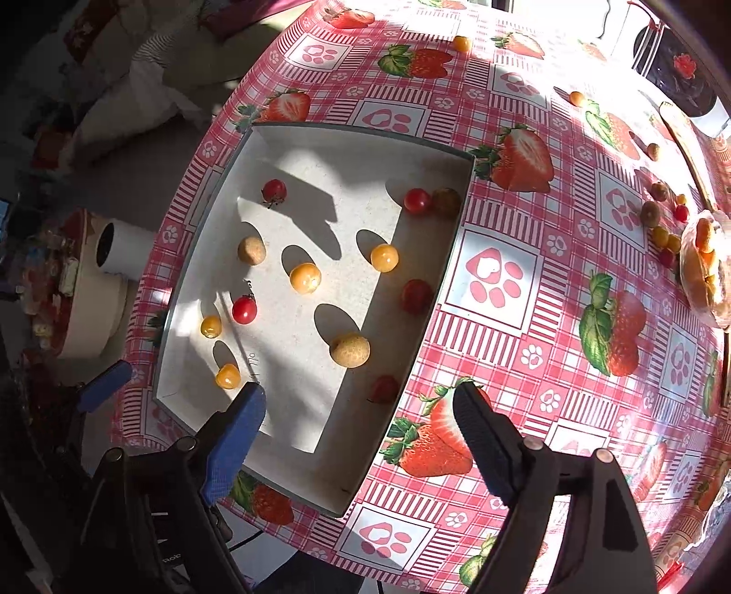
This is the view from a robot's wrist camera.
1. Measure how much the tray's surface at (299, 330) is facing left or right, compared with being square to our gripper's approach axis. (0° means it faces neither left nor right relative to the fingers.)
left by 12°
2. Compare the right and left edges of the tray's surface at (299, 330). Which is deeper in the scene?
left
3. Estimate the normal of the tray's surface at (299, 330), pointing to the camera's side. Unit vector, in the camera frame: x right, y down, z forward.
[-0.18, -0.14, -0.97]
